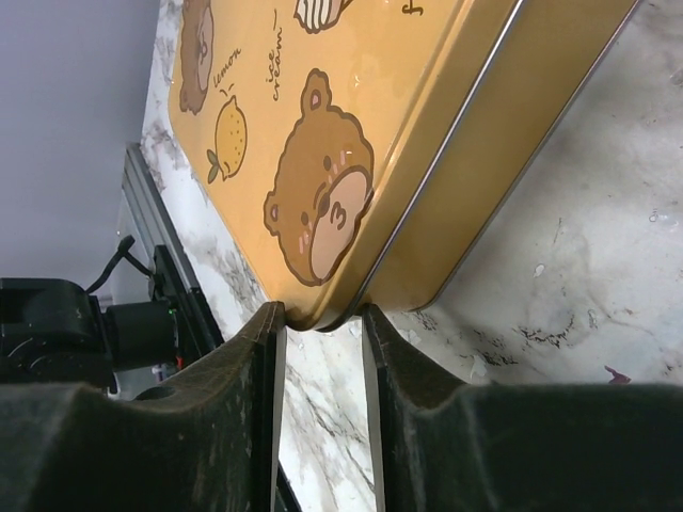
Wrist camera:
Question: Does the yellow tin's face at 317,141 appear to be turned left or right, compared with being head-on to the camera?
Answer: Left.

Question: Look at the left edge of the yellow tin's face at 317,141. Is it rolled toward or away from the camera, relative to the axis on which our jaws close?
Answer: Away.

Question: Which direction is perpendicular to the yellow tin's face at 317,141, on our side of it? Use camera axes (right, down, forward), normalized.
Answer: (-0.78, 0.04, -0.63)

